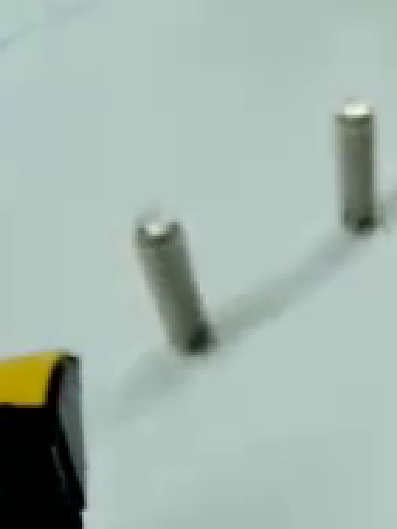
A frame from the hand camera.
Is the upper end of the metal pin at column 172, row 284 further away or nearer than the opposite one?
Nearer.

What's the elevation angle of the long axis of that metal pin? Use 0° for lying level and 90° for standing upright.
88°.

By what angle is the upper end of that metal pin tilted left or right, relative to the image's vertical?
Left by 17°.

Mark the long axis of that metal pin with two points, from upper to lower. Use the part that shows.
column 153, row 216 and column 194, row 352

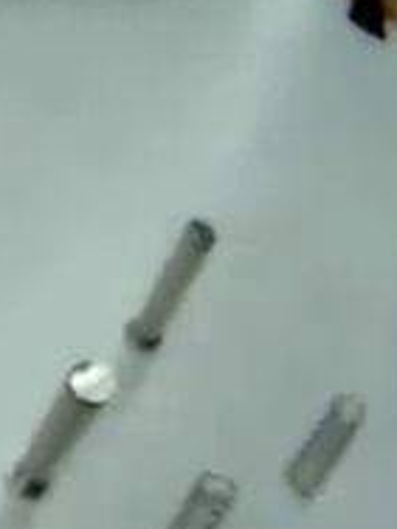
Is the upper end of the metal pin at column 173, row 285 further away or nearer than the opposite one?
Nearer.

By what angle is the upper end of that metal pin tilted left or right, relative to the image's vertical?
Right by 29°.

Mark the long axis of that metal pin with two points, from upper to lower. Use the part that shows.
column 205, row 223 and column 137, row 346

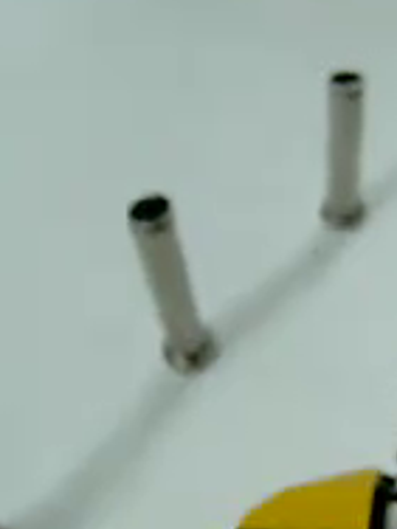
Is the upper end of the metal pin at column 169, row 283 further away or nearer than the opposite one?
Nearer.

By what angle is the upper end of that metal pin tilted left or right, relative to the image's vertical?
Left by 17°.

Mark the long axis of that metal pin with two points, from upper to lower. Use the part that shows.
column 145, row 196 and column 197, row 370

